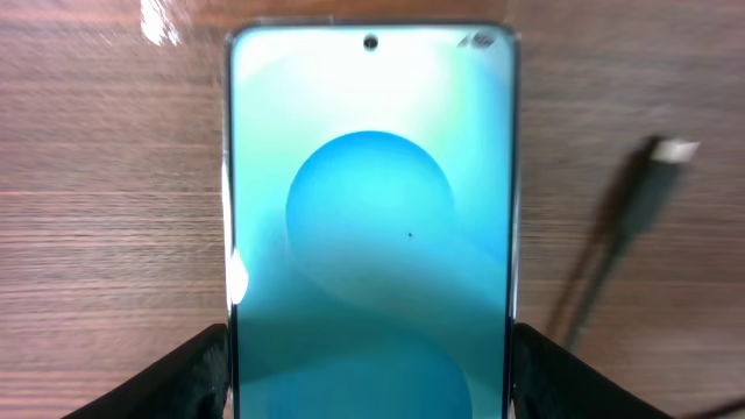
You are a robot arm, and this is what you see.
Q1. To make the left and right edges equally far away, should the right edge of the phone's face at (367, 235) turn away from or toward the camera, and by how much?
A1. Turn it toward the camera by 1 deg

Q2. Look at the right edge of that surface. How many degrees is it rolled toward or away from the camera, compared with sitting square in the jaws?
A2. Away by 2 deg

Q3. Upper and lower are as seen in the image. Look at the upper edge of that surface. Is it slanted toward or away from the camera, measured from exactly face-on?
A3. Toward

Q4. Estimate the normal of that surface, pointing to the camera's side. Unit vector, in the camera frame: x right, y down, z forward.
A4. x=0.03, y=0.15, z=-0.99

